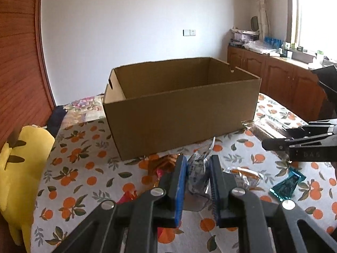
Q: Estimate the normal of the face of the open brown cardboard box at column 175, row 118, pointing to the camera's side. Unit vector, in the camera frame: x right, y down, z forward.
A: x=0.28, y=0.57, z=-0.78
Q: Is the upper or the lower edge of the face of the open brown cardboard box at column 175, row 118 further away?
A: the lower edge
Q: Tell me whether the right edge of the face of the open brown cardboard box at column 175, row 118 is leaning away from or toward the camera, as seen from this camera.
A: away from the camera
